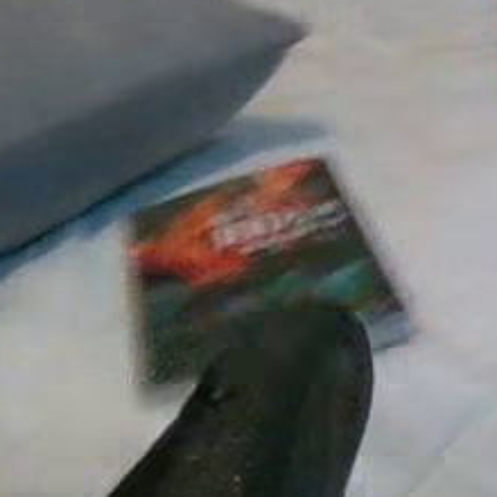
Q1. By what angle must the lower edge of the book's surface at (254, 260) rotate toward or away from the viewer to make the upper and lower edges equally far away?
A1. turn it 57 degrees away from the viewer

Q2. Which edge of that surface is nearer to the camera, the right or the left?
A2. the right edge

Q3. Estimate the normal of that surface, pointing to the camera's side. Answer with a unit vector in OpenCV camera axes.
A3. (-0.26, -0.81, -0.52)

